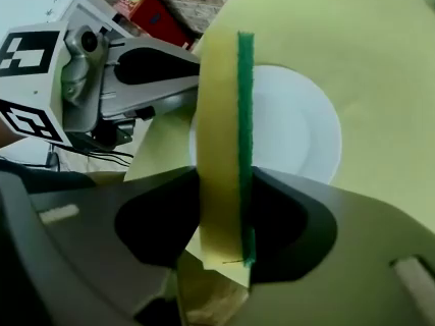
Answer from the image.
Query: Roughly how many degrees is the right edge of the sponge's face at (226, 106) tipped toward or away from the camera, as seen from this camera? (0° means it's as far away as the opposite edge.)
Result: 0 deg.
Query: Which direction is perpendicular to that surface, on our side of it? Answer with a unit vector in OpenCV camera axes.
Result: (-0.05, 0.13, -0.99)
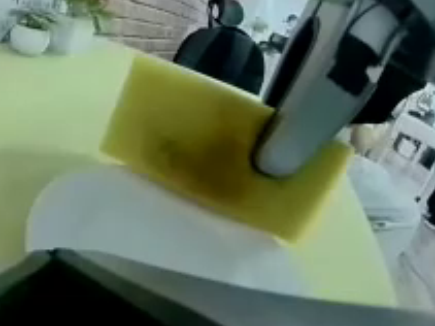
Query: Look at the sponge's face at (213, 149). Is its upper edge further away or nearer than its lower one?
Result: Nearer.
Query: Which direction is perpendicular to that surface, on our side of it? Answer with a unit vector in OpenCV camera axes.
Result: (-0.01, 0.34, -0.94)
